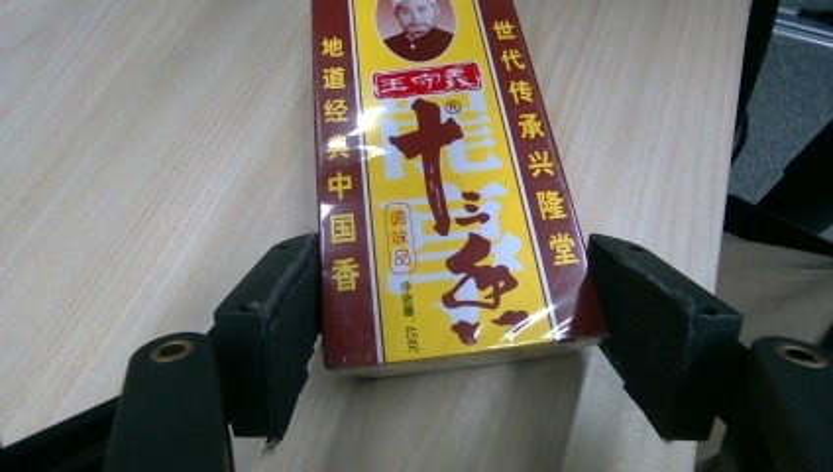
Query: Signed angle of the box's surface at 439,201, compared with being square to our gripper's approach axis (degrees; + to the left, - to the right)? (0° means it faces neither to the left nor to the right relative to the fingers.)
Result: 1
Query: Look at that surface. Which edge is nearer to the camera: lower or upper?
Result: Lower
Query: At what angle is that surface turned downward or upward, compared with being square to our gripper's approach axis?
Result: 39° up
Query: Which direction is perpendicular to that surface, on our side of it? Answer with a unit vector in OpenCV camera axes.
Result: [-0.02, -0.37, -0.93]
